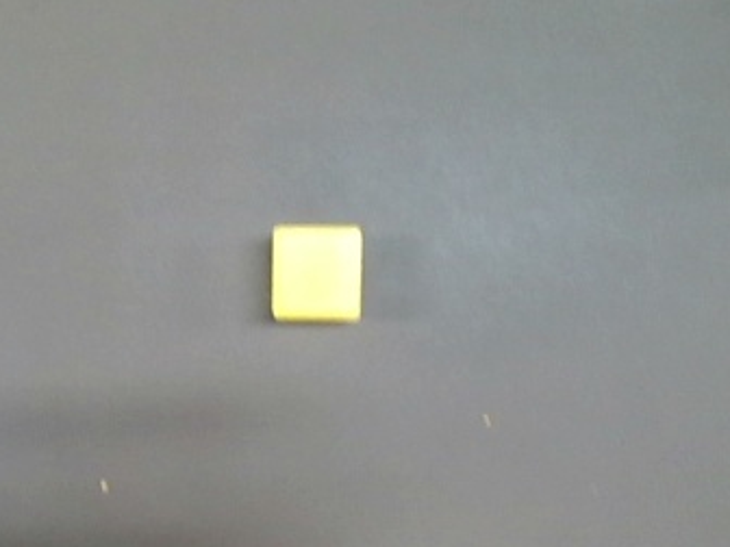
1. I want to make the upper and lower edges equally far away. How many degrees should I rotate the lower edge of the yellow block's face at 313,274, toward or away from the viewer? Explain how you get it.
Normal (right, down, forward): x=0.06, y=-0.02, z=-1.00
Result: Turn it 1 degree away from the viewer
